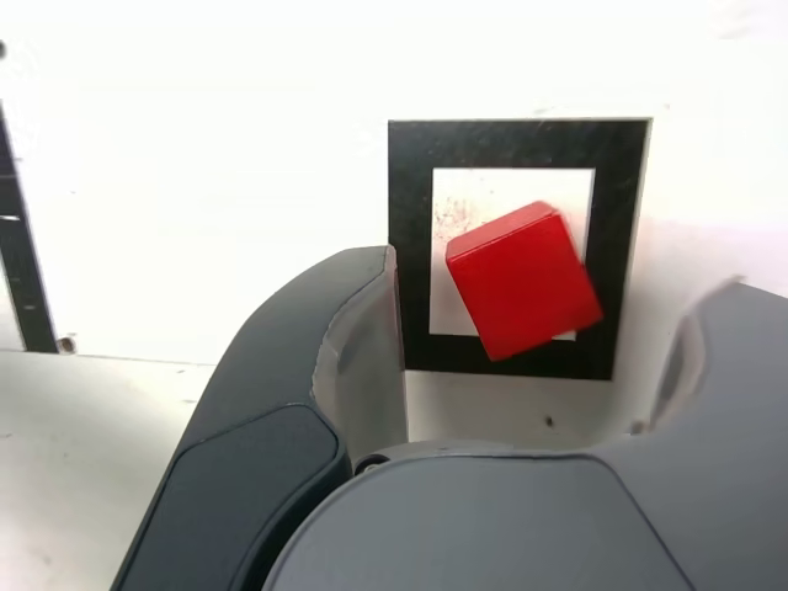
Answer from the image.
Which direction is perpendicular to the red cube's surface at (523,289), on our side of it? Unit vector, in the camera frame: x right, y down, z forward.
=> [-0.09, 0.33, -0.94]
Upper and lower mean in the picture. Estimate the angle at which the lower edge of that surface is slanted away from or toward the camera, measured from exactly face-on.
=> 19 degrees away from the camera
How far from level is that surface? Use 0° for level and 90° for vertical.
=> 3 degrees
